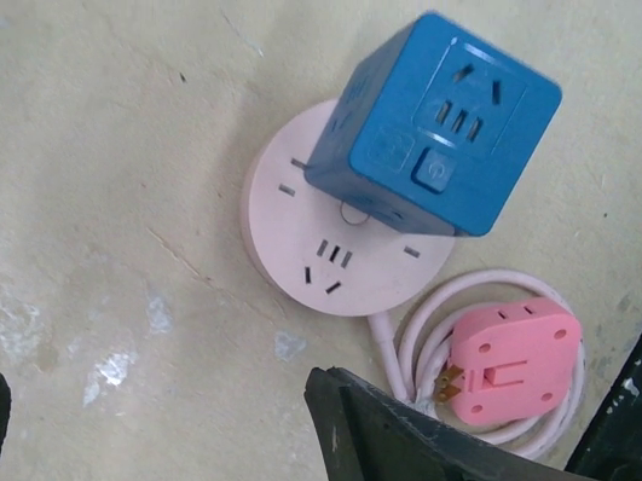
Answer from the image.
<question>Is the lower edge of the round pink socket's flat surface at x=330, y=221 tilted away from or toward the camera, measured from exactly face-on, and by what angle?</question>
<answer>Away from the camera by 1 degree</answer>
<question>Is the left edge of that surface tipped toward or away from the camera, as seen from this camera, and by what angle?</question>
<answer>Toward the camera by 17 degrees</answer>
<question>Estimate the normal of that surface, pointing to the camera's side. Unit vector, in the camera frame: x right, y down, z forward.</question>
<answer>x=0.28, y=0.05, z=-0.96</answer>
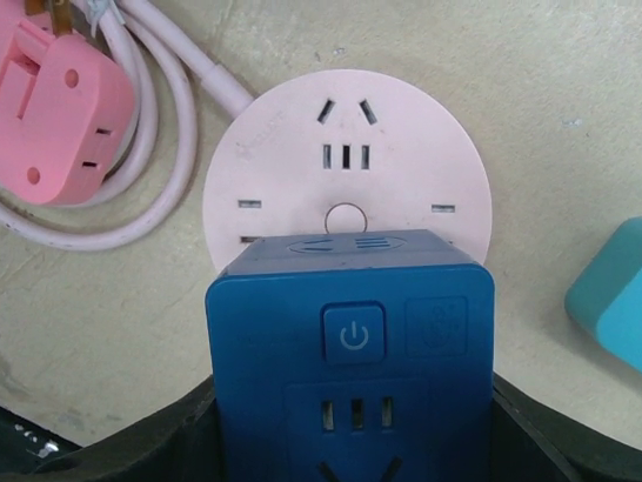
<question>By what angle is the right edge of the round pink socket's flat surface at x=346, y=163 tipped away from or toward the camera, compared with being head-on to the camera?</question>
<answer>Toward the camera by 4 degrees</answer>
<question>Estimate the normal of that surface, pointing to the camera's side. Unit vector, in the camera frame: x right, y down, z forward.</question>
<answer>x=-0.12, y=0.23, z=-0.97</answer>
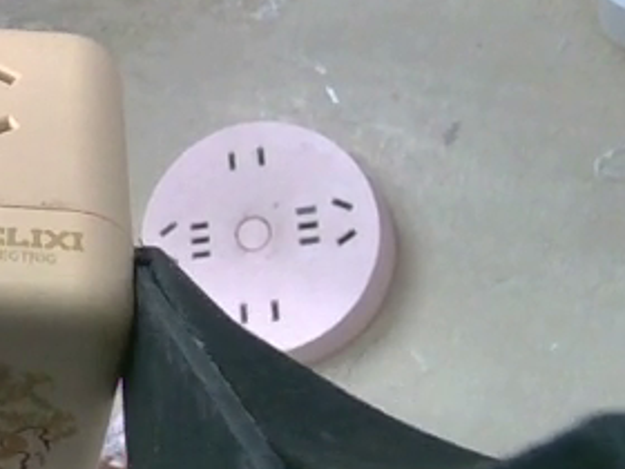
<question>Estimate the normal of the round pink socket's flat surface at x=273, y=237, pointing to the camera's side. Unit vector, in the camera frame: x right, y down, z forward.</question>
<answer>x=-0.25, y=-0.26, z=-0.93</answer>
